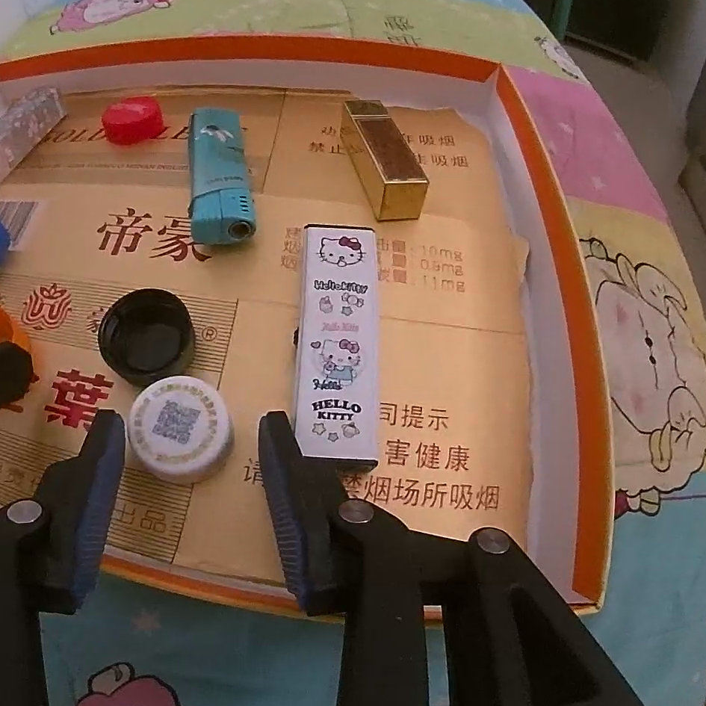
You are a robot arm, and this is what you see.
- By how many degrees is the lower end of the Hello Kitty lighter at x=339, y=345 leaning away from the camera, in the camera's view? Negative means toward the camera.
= -27
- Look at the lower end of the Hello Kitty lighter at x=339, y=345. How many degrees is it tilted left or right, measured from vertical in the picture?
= 2 degrees left
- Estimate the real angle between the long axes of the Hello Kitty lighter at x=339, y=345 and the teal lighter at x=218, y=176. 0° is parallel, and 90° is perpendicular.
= 14 degrees
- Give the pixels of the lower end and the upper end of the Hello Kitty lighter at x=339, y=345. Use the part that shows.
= x=331, y=466 and x=340, y=224
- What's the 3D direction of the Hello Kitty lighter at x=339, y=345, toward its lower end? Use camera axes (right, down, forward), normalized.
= x=-0.02, y=0.91, z=-0.41
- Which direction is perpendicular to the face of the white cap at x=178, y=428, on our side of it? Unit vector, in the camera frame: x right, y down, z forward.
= x=0.14, y=-0.39, z=-0.91
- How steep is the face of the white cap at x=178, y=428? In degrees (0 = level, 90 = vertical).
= 4 degrees
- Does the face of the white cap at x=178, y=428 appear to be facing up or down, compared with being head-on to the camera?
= Up
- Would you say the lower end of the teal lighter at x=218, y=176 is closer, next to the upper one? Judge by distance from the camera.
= Yes
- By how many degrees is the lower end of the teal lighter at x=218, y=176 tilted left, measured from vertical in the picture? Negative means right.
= -6
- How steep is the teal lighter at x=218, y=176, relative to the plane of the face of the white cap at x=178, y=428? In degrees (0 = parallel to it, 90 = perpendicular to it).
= 7 degrees
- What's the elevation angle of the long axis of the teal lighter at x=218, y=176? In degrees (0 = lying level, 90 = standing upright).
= 3 degrees
